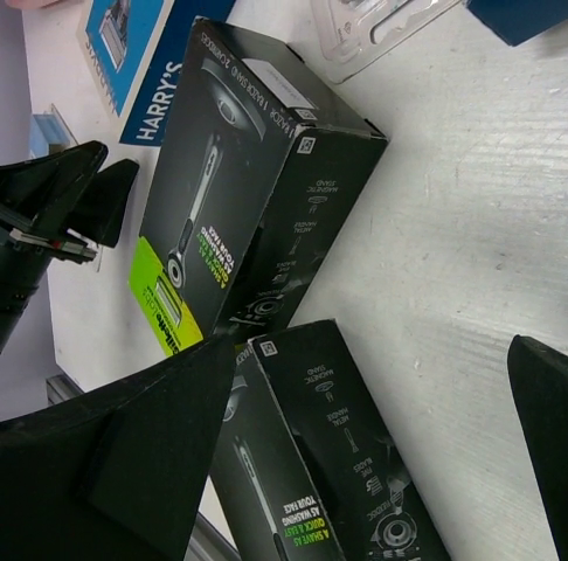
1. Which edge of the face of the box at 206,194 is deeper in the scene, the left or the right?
The left edge.
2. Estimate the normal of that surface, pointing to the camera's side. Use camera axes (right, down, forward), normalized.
(-0.79, 0.13, -0.60)
